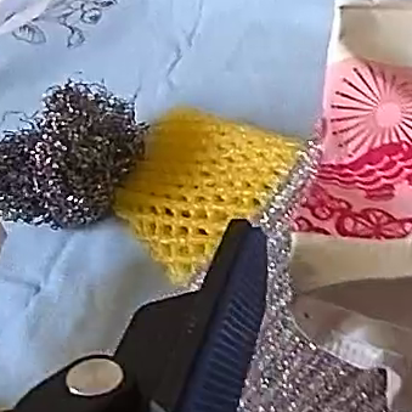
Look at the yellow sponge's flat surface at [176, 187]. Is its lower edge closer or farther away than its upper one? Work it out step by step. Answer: Normal (right, down, forward): [-0.53, -0.50, -0.69]
Result: closer
